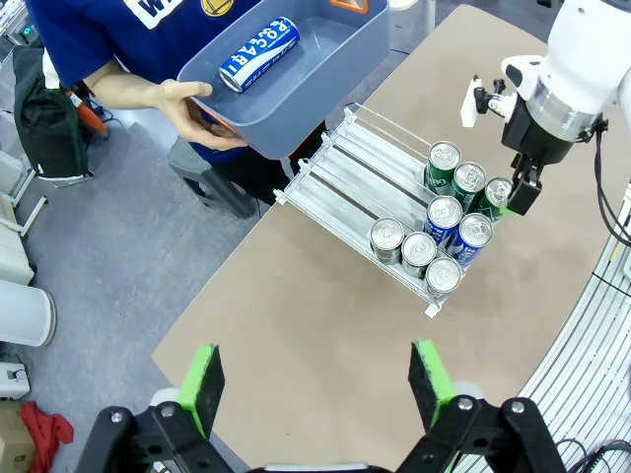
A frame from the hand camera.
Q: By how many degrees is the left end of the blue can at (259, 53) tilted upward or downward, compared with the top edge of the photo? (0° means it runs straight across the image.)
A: down by 39°
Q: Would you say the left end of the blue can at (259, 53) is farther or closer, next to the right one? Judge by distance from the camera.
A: closer
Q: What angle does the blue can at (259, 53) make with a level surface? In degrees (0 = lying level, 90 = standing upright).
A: 3°
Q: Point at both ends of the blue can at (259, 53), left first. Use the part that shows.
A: (225, 83) and (295, 25)
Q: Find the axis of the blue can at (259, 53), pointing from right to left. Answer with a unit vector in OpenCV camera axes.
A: (-0.68, 0.73, -0.11)
